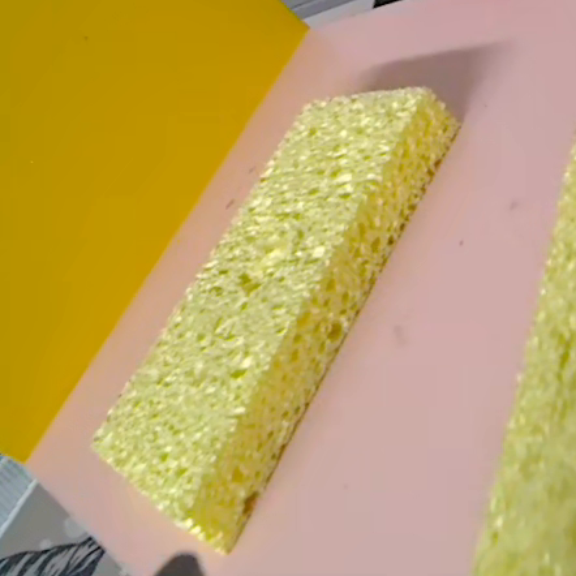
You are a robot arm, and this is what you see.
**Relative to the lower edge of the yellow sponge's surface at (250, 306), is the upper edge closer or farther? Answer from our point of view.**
Farther.

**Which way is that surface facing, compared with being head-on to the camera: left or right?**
Left.

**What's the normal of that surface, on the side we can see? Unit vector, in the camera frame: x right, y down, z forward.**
(-0.74, -0.52, -0.43)

